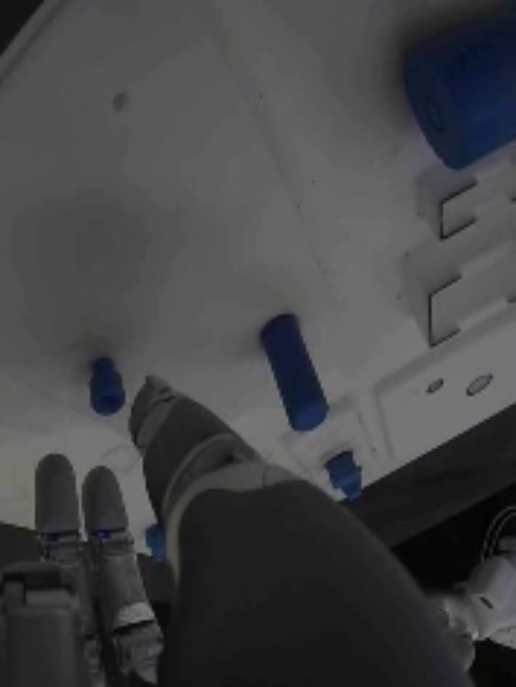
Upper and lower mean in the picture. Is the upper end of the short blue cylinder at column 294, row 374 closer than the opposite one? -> no
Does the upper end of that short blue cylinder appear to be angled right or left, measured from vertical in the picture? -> left
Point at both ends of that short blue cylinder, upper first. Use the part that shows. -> column 274, row 319 and column 313, row 429
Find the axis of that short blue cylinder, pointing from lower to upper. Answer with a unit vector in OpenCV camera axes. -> [-0.32, -0.78, 0.54]
